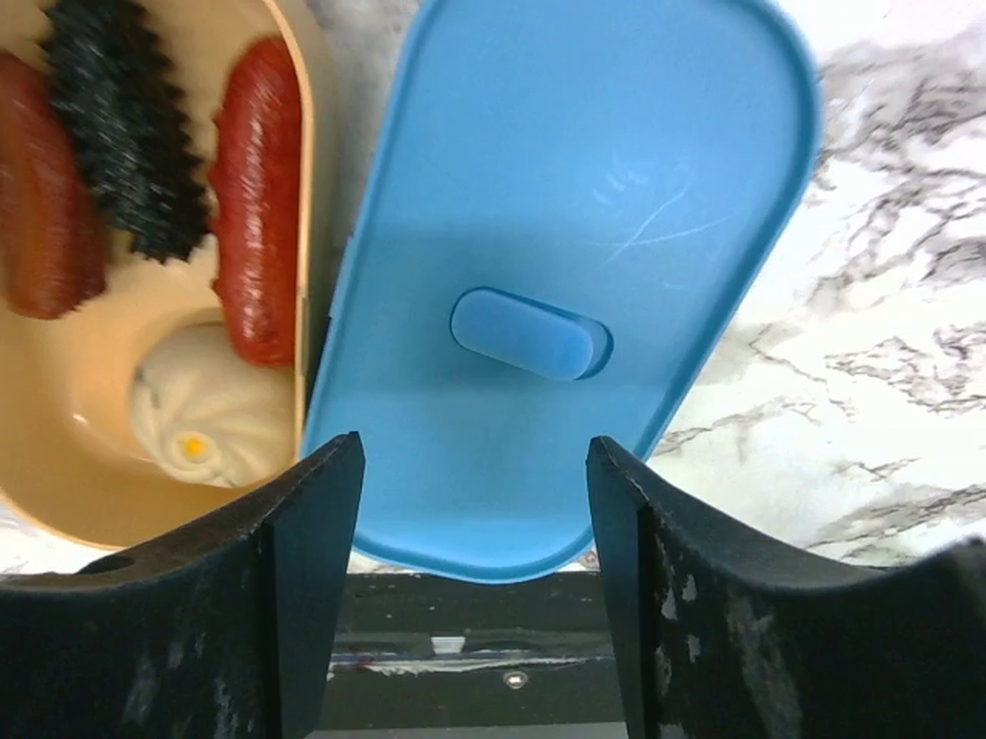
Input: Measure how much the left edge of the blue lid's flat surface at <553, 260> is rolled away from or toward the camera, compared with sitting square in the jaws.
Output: Toward by 2 degrees
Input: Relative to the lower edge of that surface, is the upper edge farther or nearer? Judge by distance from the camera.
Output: Nearer
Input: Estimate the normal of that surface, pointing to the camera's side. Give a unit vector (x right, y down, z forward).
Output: [0.03, 0.50, -0.87]
